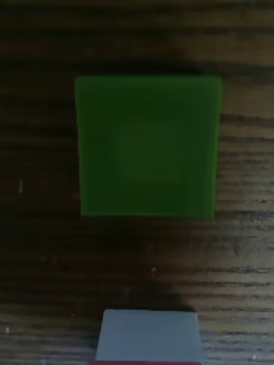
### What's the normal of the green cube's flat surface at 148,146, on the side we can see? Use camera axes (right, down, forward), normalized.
x=-0.01, y=0.23, z=-0.97

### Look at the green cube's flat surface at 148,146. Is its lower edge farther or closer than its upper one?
Farther.

